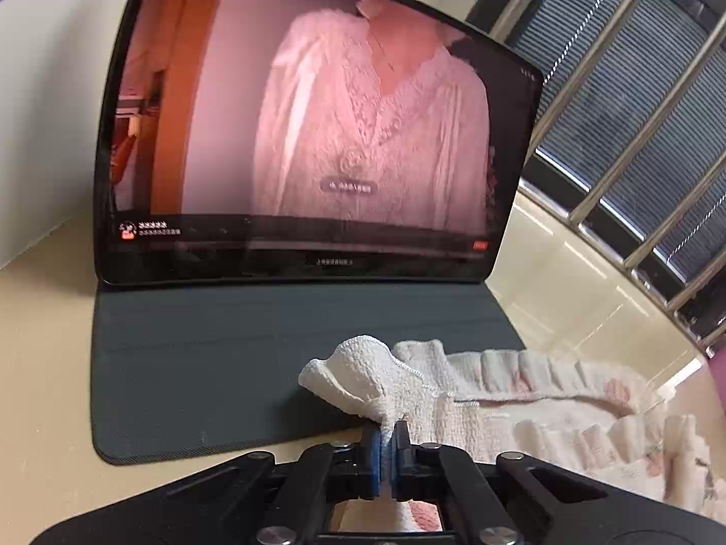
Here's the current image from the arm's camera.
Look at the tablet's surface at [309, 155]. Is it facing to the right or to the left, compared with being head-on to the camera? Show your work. Normal (right, down, forward): [0.47, 0.40, -0.79]
Result: to the right
